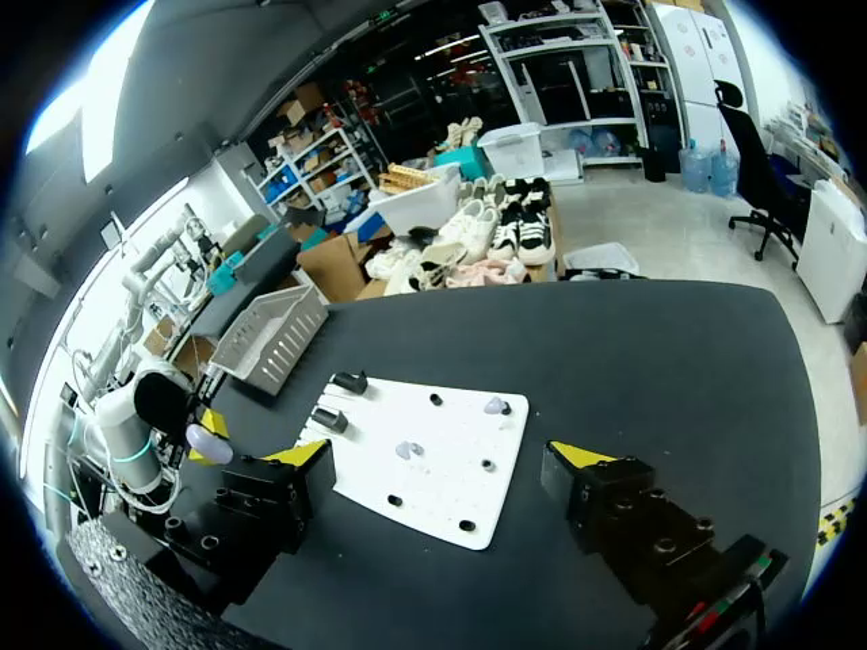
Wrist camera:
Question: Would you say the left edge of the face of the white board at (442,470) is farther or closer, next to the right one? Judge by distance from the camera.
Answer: Farther

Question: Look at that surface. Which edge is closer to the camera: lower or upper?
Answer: Lower

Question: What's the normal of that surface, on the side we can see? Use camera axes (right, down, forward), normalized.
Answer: [-0.41, -0.66, -0.63]

